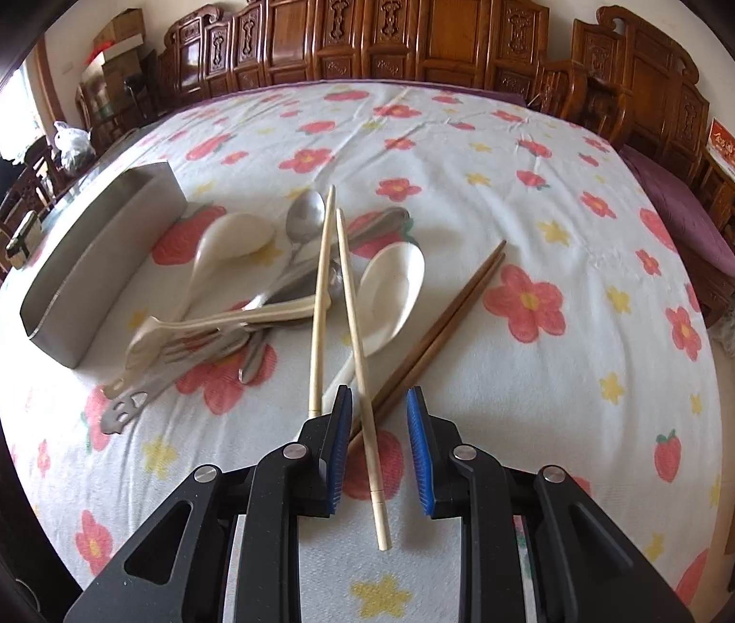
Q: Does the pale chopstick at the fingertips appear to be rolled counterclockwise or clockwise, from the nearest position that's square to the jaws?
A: Counterclockwise
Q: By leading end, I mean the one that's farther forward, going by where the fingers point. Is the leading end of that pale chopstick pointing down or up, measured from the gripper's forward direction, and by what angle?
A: 48° up
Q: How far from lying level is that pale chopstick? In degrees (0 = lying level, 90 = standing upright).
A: 4°
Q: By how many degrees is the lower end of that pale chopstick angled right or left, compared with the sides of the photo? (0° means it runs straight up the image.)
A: 8° right
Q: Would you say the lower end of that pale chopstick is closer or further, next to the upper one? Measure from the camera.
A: Closer
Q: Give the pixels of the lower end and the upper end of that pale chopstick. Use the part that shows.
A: [388, 550] and [340, 209]
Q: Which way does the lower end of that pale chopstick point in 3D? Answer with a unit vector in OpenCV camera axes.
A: x=0.13, y=0.86, z=-0.49
